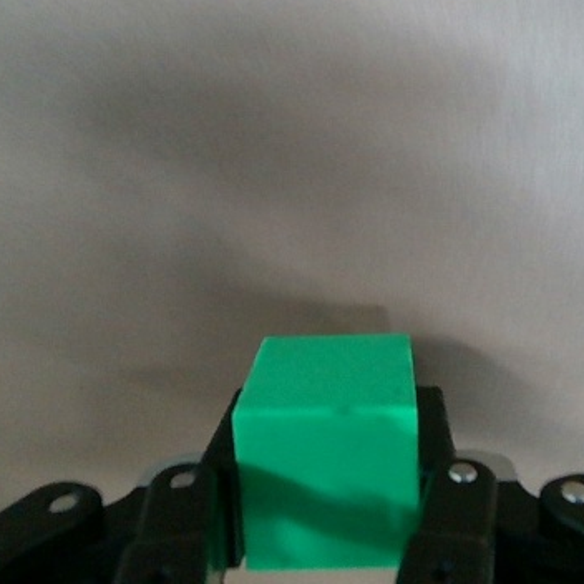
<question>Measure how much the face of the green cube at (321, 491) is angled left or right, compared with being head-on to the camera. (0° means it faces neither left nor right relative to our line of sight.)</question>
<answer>left by 8°</answer>
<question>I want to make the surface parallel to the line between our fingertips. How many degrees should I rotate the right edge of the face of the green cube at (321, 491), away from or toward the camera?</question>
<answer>turn it away from the camera by 3°</answer>
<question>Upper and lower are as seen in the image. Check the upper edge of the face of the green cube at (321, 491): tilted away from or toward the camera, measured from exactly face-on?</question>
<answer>toward</answer>
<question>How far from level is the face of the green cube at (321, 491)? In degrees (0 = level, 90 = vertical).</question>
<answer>3°</answer>
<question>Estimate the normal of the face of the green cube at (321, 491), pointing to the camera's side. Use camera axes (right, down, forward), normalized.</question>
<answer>x=-0.17, y=0.26, z=-0.95</answer>
